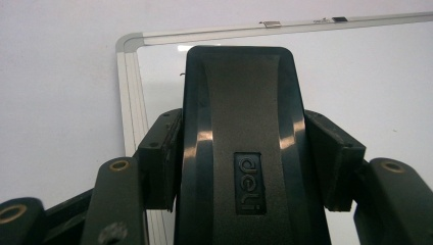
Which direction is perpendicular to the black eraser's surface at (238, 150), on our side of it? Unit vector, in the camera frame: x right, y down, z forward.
[0.04, -0.47, -0.88]

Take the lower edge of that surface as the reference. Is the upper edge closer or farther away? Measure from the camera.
Farther away

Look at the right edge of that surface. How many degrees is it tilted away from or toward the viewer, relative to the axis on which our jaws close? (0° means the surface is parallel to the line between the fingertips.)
2 degrees away

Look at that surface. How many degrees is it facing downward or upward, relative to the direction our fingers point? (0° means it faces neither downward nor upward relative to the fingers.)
46 degrees up

